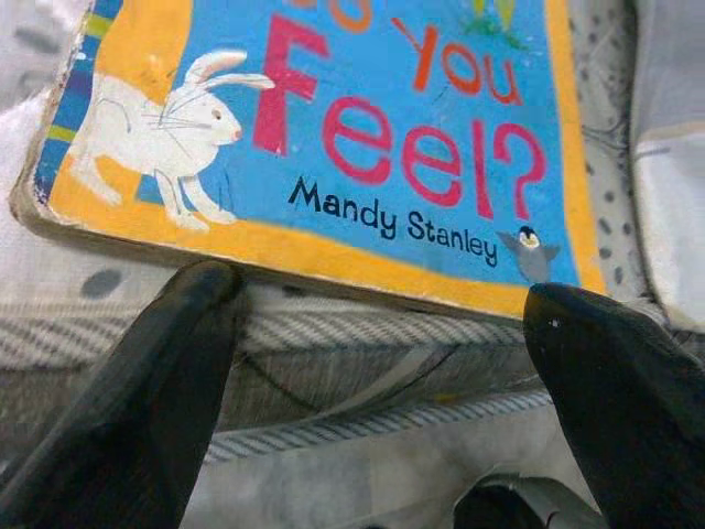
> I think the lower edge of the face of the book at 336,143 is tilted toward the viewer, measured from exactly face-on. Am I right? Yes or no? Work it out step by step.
Normal (right, down, forward): x=0.45, y=-0.27, z=-0.85
Result: Yes
